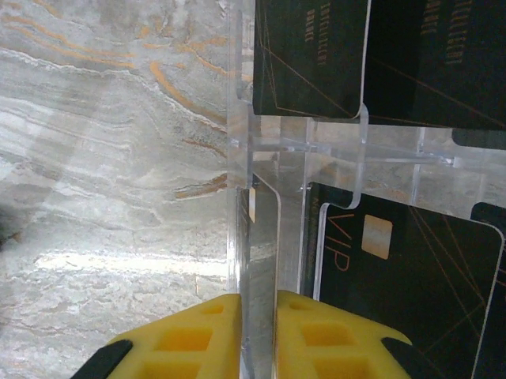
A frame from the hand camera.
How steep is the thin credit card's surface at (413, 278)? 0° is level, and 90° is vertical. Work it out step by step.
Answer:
Normal (right, down, forward): (-0.82, 0.09, -0.56)
Up: (0.10, 0.24, -0.97)
Result: 61 degrees.
